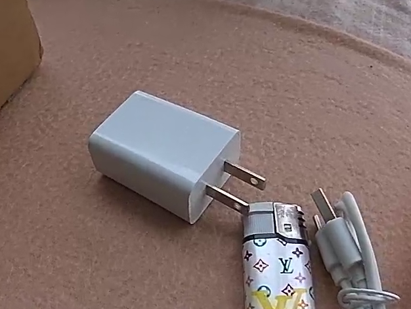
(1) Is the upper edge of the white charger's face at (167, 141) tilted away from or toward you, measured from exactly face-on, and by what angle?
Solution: 41 degrees away
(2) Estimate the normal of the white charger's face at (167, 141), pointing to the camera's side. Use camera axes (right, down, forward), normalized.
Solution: x=-0.03, y=-0.62, z=-0.78
